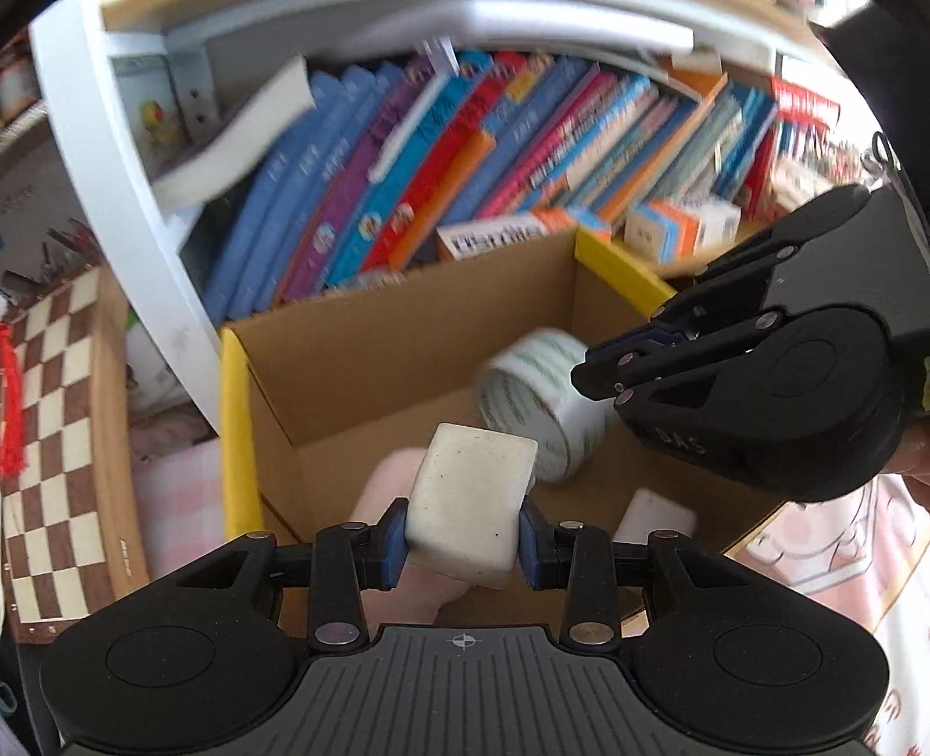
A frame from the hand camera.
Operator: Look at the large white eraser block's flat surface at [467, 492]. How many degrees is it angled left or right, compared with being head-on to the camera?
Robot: 3° left
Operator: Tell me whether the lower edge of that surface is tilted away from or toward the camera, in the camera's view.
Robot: Toward
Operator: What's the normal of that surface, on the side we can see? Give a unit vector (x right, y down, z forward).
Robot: x=-0.05, y=-0.68, z=-0.73
